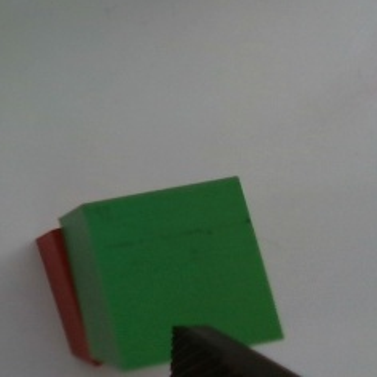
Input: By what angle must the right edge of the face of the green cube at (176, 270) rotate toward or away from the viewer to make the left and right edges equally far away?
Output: Turn it 12 degrees toward the viewer.
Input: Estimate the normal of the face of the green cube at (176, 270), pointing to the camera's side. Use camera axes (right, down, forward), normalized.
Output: (0.22, -0.05, -0.97)
